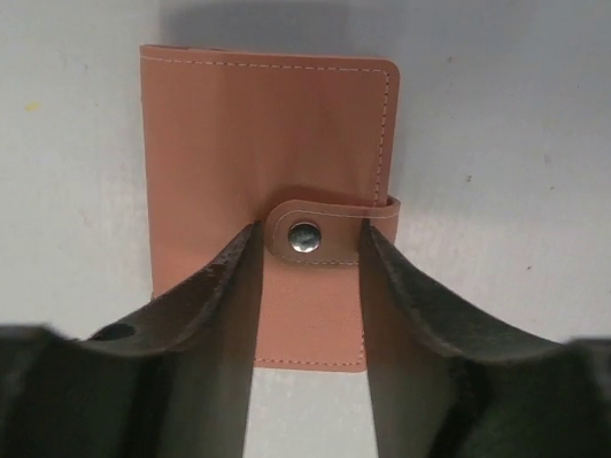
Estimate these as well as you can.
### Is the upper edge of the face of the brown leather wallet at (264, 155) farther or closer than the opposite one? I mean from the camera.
Closer.

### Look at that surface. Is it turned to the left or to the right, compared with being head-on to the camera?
To the left.

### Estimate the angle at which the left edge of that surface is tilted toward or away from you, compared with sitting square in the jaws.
3 deg away from me.

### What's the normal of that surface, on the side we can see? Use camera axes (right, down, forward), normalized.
(-0.07, 0.41, -0.91)

